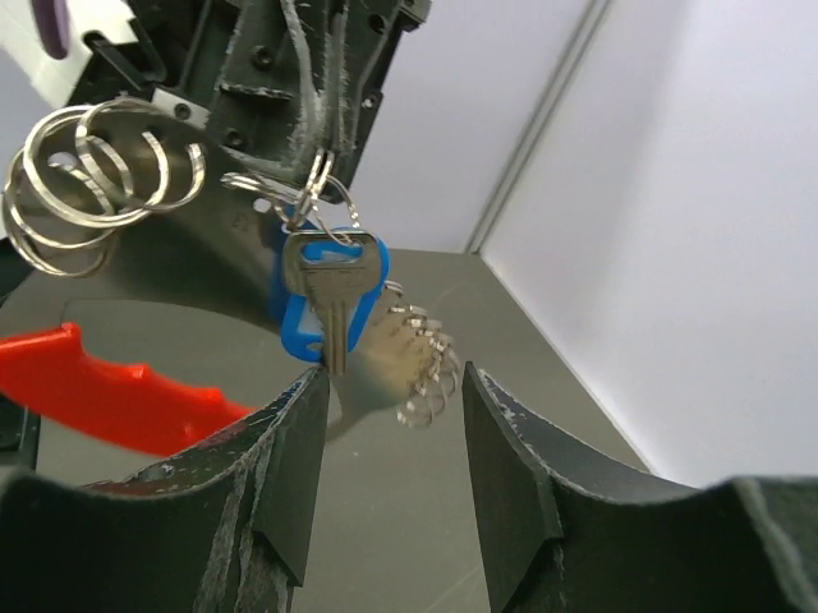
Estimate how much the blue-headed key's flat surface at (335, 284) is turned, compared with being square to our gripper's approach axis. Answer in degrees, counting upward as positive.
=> 19
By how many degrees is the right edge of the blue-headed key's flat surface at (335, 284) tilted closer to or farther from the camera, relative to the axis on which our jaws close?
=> farther from the camera by 9°
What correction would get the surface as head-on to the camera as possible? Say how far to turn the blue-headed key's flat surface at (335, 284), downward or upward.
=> turn it upward by 28°
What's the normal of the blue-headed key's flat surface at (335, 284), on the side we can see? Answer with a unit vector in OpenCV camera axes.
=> x=0.16, y=0.50, z=-0.85
